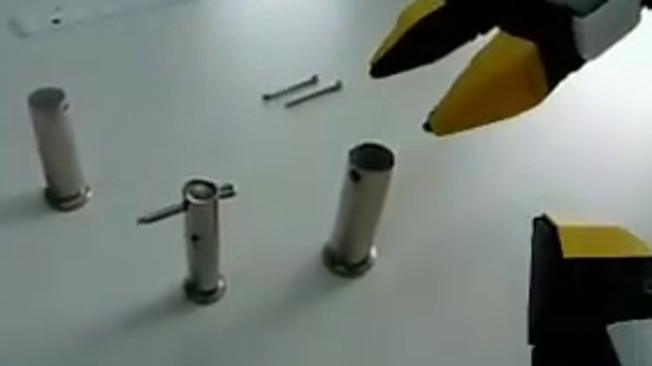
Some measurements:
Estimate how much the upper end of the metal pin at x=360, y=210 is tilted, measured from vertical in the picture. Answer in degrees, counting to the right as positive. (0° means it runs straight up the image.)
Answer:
13
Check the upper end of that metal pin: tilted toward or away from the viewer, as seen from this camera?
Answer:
Toward.
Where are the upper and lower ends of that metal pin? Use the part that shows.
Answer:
x=374, y=144 and x=343, y=276
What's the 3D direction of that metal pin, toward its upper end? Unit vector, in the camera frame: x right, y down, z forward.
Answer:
x=0.12, y=-0.77, z=-0.62
